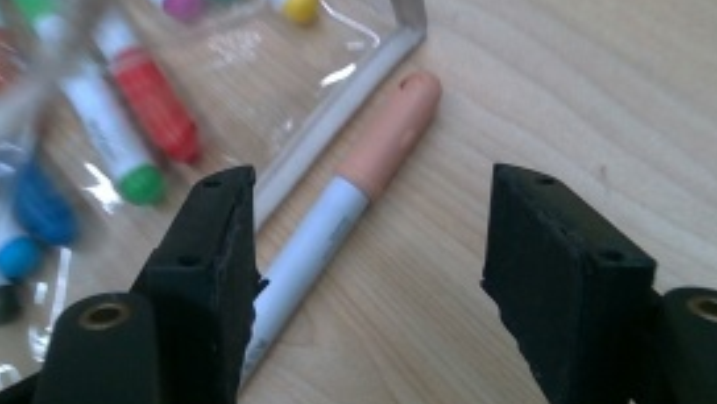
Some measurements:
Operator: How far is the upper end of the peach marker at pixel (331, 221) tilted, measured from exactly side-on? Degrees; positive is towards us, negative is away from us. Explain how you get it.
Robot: Ends: upper (431, 74); lower (227, 374)
Axis, lower to upper (right, down, forward): x=0.55, y=-0.82, z=0.16
Result: -6
